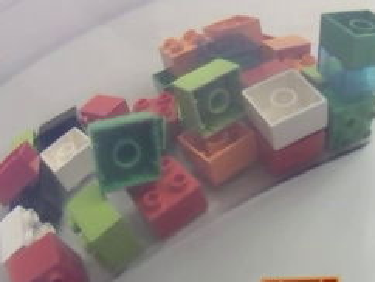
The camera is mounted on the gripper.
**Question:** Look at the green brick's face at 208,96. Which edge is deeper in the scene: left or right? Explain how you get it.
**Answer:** Normal (right, down, forward): x=0.40, y=0.61, z=-0.69
Result: Right

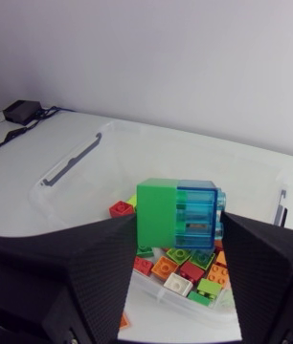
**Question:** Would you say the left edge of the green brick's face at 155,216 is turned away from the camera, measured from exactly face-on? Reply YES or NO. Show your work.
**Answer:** Normal (right, down, forward): x=-0.22, y=0.04, z=-0.97
Result: YES

